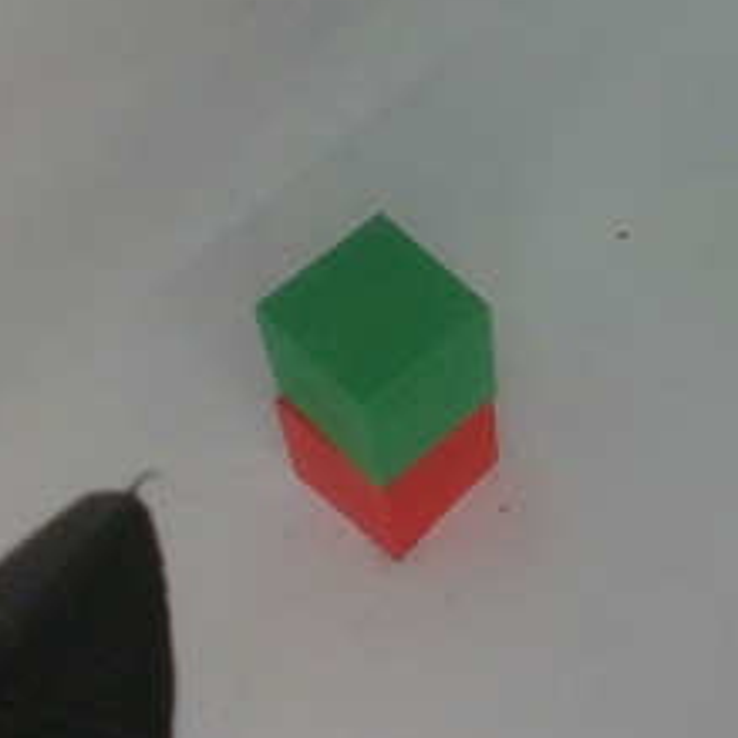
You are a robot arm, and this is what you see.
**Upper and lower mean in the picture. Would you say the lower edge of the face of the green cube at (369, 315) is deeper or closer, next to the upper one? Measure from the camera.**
closer

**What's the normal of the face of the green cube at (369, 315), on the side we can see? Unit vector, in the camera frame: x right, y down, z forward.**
[-0.09, -0.45, -0.89]

